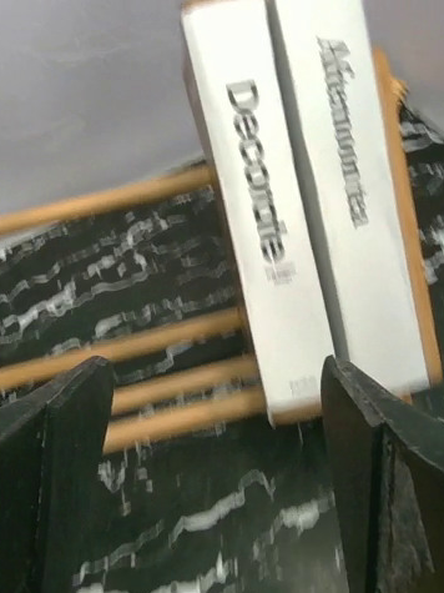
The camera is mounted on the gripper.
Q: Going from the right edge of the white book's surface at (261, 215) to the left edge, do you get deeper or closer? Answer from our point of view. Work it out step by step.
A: Normal (right, down, forward): [0.10, 0.17, -0.98]
Result: closer
